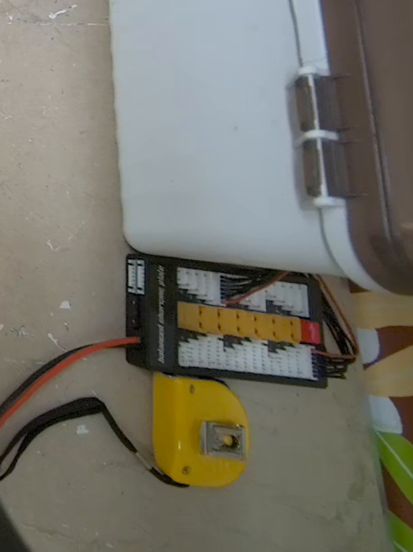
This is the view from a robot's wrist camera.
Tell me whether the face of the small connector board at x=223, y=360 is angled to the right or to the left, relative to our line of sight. right
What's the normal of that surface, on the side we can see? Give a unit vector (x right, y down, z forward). (0.75, 0.04, -0.66)
